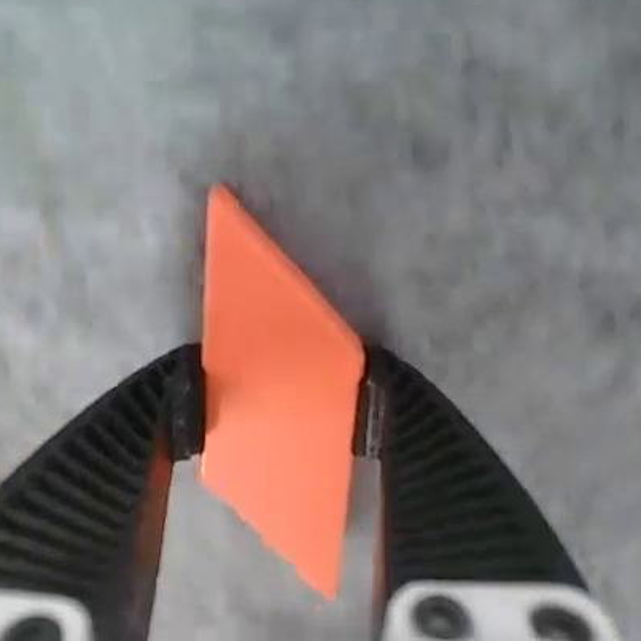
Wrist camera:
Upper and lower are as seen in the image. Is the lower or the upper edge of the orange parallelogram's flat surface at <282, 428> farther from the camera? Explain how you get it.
Normal (right, down, forward): x=-0.02, y=0.45, z=-0.89
Result: The lower edge.

